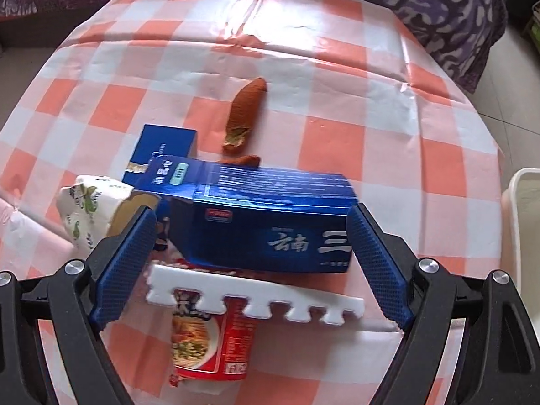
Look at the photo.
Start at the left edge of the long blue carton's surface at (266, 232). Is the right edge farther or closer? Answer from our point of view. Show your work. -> Normal (right, down, forward): x=0.17, y=0.12, z=-0.98
Result: farther
